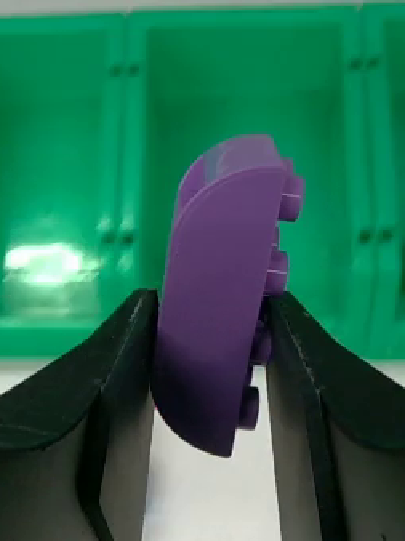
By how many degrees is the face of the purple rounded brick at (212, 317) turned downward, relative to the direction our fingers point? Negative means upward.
-36
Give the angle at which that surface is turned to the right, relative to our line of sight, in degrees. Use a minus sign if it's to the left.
-5
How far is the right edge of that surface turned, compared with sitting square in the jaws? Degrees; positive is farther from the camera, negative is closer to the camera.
-3
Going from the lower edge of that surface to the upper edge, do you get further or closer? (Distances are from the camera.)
Closer
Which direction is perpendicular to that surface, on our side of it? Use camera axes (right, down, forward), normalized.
(-0.09, 0.30, -0.95)
